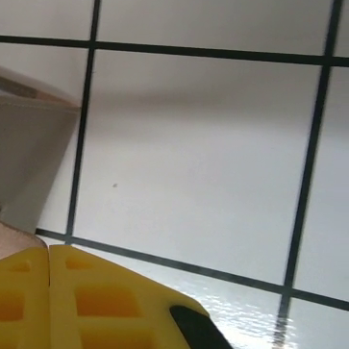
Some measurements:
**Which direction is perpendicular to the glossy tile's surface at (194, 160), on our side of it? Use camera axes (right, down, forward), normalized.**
(-0.01, 0.16, -0.99)

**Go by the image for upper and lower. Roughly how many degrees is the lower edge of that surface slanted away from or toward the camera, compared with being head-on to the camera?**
7° away from the camera

